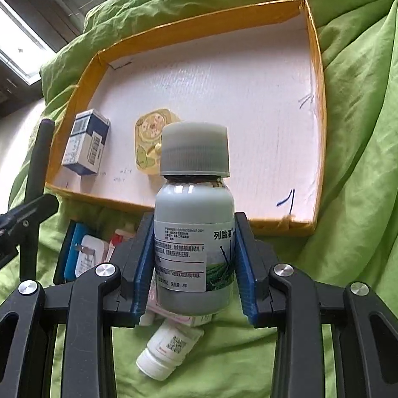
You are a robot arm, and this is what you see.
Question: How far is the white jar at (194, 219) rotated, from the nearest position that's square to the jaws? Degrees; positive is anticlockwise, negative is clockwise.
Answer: 1

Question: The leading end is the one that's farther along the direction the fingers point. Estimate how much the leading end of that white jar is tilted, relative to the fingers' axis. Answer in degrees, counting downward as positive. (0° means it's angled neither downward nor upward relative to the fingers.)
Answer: -59

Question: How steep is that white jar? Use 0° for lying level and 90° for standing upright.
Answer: 10°

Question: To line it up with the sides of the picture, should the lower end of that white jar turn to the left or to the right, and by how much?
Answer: turn it to the left by 1°

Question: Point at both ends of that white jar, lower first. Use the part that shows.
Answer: (195, 315) and (193, 122)

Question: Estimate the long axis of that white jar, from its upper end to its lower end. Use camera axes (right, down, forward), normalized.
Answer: x=0.02, y=0.99, z=-0.11

